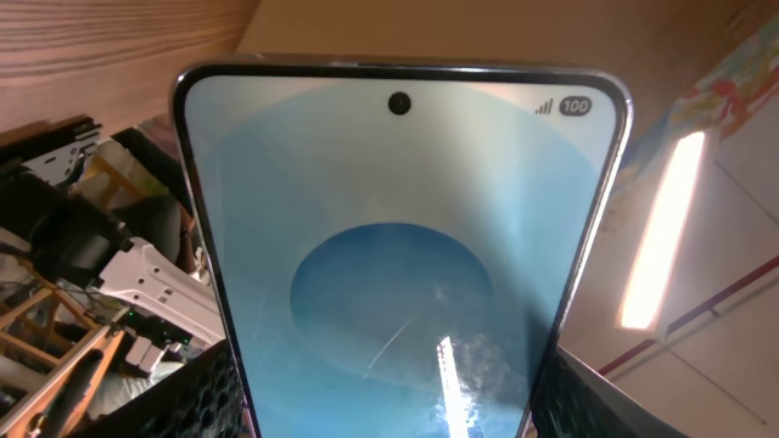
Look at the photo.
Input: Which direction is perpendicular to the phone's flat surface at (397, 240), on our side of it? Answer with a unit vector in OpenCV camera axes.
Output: x=-0.03, y=0.42, z=-0.91
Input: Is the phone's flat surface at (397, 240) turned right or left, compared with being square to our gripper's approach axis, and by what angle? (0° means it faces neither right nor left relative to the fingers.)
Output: Left by 1 degree
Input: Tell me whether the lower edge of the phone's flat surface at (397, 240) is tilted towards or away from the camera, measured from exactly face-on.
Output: Away
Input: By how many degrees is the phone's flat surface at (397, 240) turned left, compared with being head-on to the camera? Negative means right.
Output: 1
